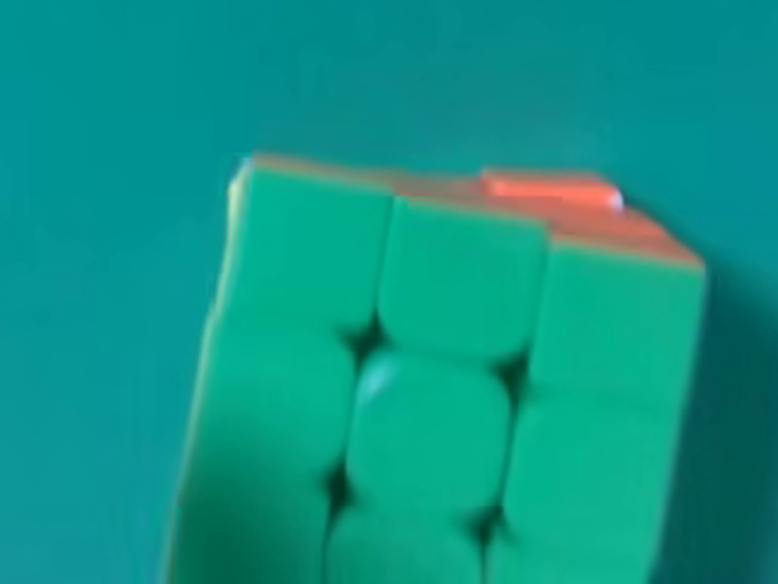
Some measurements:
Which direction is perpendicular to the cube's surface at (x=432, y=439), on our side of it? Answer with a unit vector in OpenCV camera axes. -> [0.01, 0.17, -0.99]
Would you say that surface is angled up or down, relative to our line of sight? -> down
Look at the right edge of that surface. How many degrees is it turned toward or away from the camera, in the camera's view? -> 2 degrees away from the camera
